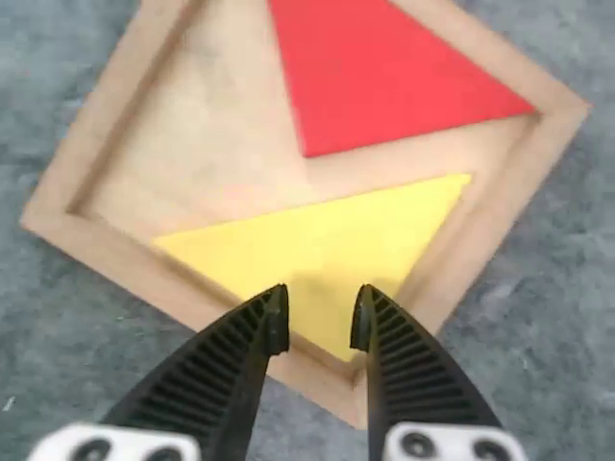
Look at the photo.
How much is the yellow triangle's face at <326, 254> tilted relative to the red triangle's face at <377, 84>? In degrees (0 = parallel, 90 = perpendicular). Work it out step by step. Normal (right, down, forward): x=-0.03, y=0.08, z=-1.00
Other normal: x=-0.04, y=0.12, z=-0.99
Result: 2 deg.
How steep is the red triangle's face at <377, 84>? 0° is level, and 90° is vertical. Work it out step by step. Normal (right, down, forward): x=-0.04, y=0.12, z=-0.99
Up: x=-0.01, y=0.09, z=-1.00
Result: 2 deg.
